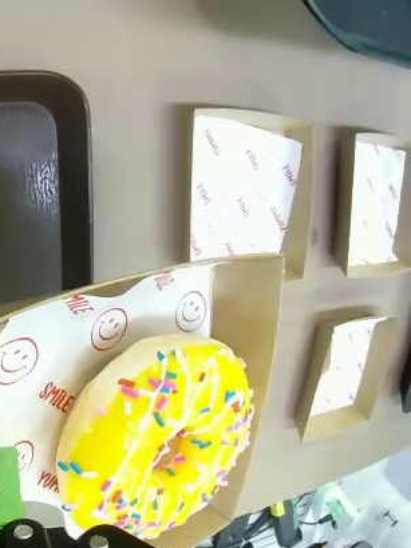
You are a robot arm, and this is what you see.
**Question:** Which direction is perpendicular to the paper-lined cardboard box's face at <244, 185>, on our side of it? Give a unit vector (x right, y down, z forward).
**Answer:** x=0.50, y=0.30, z=-0.81

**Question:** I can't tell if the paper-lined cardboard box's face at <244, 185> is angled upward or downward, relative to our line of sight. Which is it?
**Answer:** downward

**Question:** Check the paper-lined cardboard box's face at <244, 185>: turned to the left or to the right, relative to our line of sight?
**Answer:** to the right

